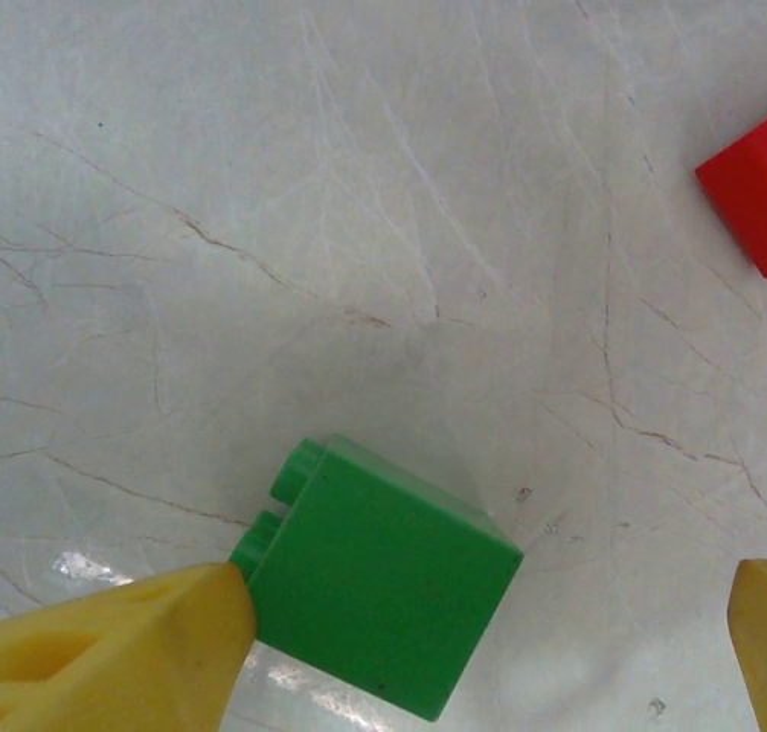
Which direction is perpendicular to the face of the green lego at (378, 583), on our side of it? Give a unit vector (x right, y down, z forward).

(-0.03, -0.02, -1.00)

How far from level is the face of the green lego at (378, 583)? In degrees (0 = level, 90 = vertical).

4°

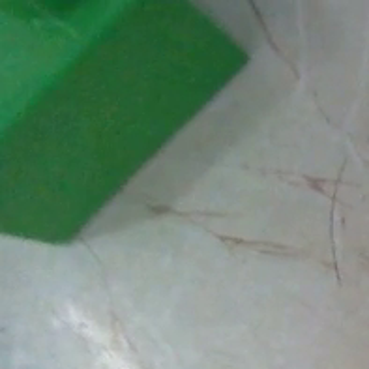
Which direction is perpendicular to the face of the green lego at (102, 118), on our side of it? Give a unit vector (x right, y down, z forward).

(0.39, 0.60, -0.70)

